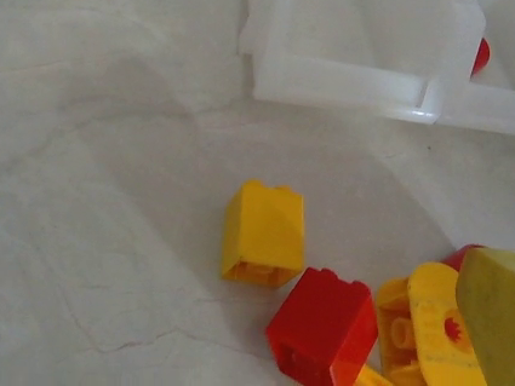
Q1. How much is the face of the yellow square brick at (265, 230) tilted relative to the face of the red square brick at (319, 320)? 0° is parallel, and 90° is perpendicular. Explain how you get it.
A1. Normal (right, down, forward): (0.32, -0.40, -0.86)
Other normal: (-0.13, -0.71, -0.69)
Result: 33 deg.

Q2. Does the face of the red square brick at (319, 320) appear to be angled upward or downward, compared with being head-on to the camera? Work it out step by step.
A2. Normal (right, down, forward): (-0.13, -0.71, -0.69)
Result: Upward.

